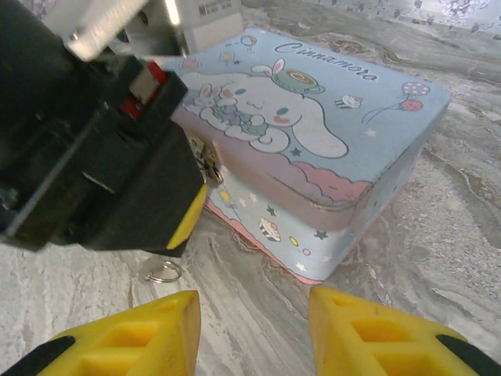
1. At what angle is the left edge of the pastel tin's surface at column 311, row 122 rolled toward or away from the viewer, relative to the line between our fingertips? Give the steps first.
Normal (right, down, forward): (-0.06, -0.68, -0.74)
Line between the fingertips: (1.00, -0.02, -0.01)
Result: 2 deg away
